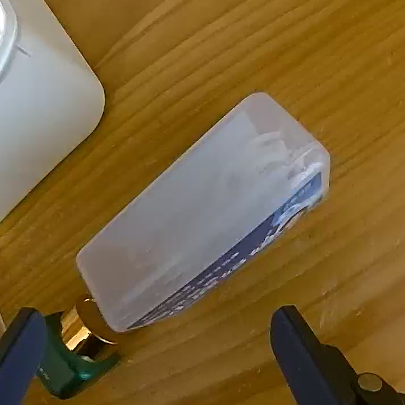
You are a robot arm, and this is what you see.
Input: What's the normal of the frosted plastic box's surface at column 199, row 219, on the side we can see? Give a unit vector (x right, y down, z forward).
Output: [-0.32, -0.10, -0.94]
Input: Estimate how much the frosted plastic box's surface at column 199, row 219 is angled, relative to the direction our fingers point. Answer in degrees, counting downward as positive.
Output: -18
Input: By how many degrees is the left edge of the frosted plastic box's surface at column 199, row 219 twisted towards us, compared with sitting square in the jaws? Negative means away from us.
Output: -25
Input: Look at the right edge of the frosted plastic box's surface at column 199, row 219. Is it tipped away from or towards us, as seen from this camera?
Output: towards us
